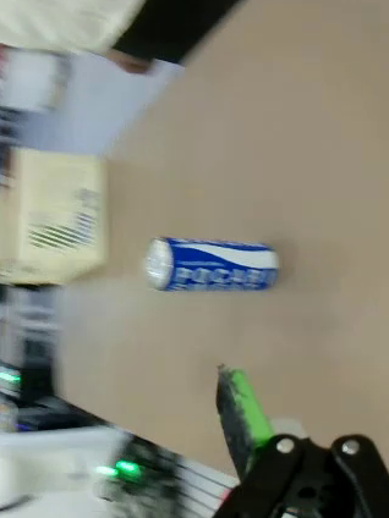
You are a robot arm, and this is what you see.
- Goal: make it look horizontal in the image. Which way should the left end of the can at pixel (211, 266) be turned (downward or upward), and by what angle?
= turn it 2° downward
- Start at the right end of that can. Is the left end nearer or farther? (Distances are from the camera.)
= nearer
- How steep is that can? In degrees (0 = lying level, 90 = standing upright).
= 86°
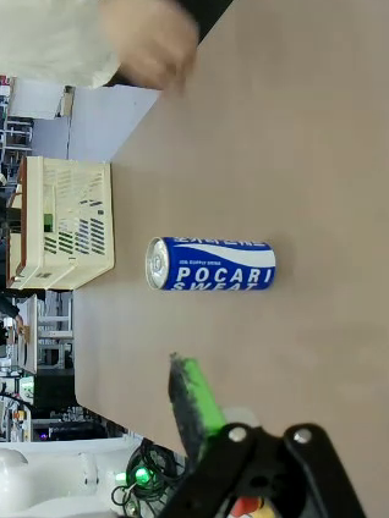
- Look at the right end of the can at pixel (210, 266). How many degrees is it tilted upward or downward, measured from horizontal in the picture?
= 2° downward
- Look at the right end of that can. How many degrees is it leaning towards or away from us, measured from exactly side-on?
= 30° away from us
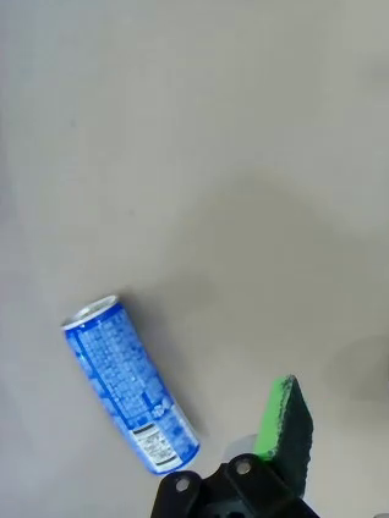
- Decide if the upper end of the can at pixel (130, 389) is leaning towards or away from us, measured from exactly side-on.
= towards us
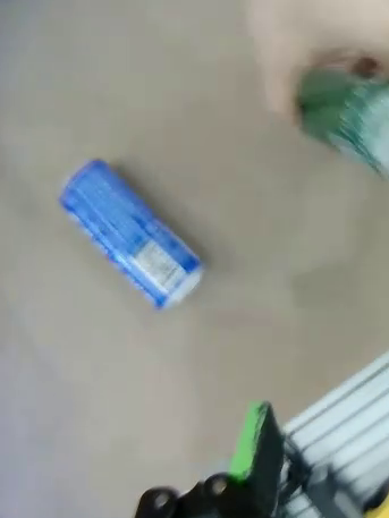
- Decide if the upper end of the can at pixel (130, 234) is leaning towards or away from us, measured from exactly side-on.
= away from us
